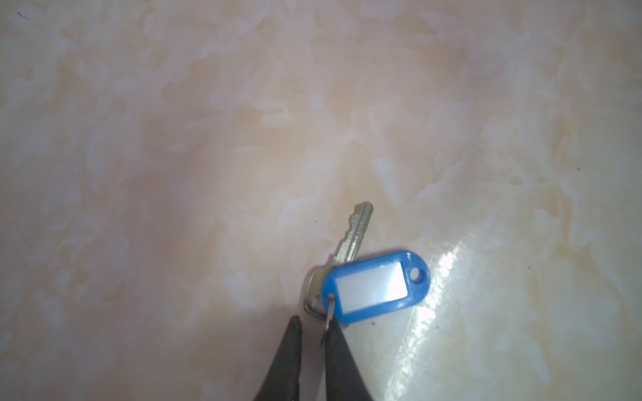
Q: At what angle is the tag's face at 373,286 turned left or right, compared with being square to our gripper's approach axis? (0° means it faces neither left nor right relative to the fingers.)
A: 1° right
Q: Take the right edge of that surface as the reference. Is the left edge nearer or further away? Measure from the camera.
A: Nearer
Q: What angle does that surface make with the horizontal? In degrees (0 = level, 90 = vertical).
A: 2°
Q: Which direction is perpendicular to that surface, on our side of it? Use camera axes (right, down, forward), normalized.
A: (0.07, -0.13, -0.99)
